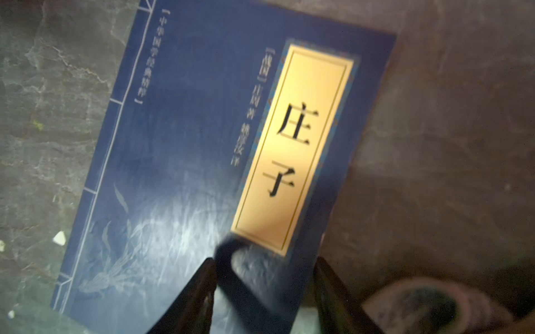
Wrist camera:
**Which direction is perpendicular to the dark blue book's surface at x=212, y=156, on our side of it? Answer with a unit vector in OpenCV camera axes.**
(-0.12, 0.01, -0.99)

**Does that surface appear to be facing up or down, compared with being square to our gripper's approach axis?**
up

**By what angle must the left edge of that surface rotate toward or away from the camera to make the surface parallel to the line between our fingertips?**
turn it toward the camera by 8 deg

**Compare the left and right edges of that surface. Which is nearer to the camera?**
right

